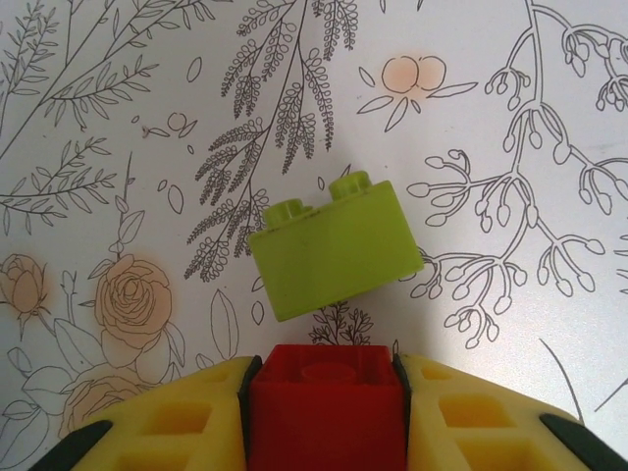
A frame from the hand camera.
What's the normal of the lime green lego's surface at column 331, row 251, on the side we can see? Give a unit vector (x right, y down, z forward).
[-0.15, -0.01, -0.99]

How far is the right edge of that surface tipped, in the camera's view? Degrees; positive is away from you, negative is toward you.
-6

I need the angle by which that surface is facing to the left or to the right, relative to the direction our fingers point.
Left by 8 degrees

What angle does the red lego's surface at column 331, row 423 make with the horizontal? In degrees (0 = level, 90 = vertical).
4 degrees

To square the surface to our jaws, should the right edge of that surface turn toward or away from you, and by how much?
Turn it away from me by 4 degrees

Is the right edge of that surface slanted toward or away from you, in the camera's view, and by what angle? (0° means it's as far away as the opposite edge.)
Toward by 3 degrees

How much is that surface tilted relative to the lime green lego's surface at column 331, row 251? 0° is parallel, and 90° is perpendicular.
5 degrees

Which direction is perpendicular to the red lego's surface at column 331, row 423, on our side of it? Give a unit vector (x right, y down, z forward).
[-0.08, -0.05, -1.00]

